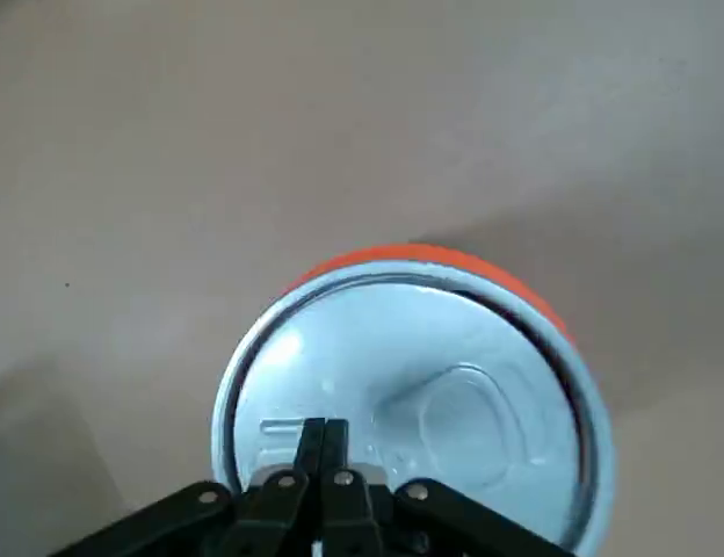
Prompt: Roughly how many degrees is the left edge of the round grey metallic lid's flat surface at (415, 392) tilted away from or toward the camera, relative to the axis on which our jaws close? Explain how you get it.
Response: Normal (right, down, forward): x=-0.14, y=0.05, z=-0.99
Line between the fingertips: x=1.00, y=-0.01, z=0.01
Result: 9 degrees away from the camera

